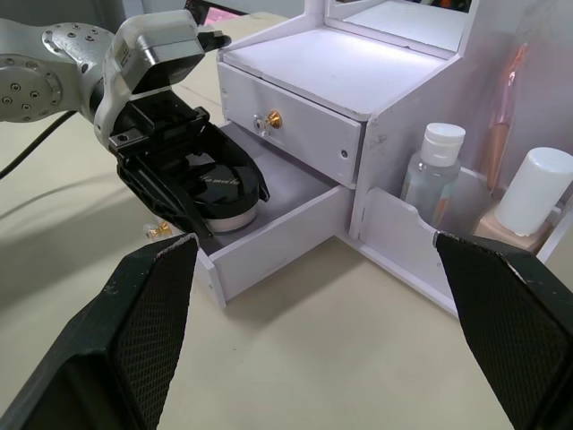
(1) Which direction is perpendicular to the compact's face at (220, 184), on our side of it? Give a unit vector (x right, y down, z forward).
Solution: [0.05, -0.65, -0.76]
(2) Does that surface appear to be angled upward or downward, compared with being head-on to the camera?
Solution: Up.
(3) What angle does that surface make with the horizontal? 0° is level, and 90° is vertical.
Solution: 6 degrees.
